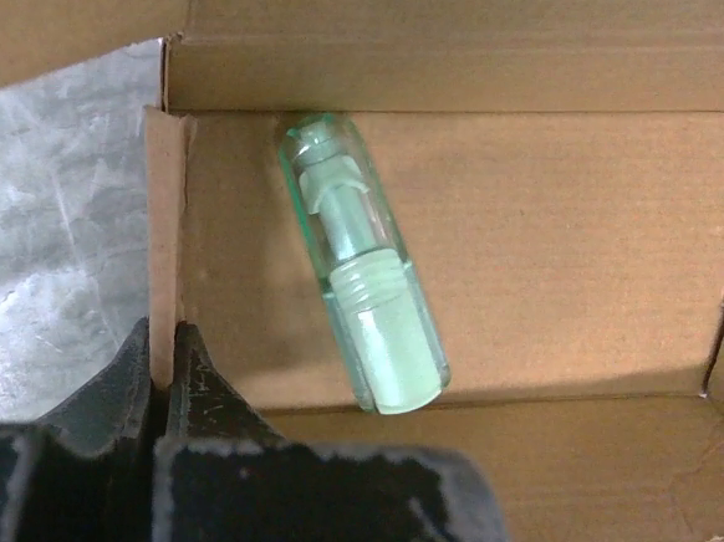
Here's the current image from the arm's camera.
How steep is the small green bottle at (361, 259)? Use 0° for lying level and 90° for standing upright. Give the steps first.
Ends: lower (414, 409); upper (309, 116)
Axis, upper to lower (right, down, forward): x=0.32, y=0.92, z=0.24
Up: x=0.40, y=0.27, z=-0.88
Result: 9 deg.
